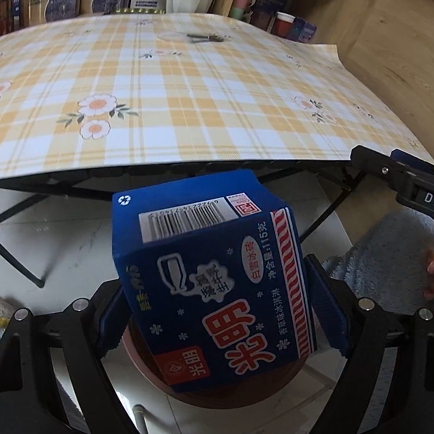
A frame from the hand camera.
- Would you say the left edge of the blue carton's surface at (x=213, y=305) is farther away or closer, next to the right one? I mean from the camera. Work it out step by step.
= Normal (right, down, forward): [0.21, 0.02, -0.98]
Result: closer
